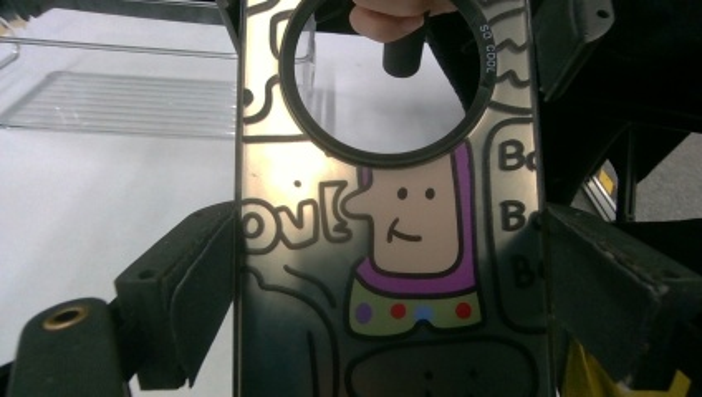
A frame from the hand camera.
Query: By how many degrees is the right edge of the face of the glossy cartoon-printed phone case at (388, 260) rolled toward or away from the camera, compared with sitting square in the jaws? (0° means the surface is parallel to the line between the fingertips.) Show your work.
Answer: Normal (right, down, forward): [-0.01, -0.10, -0.99]
Line between the fingertips: [1.00, 0.00, 0.00]
Result: 0 degrees
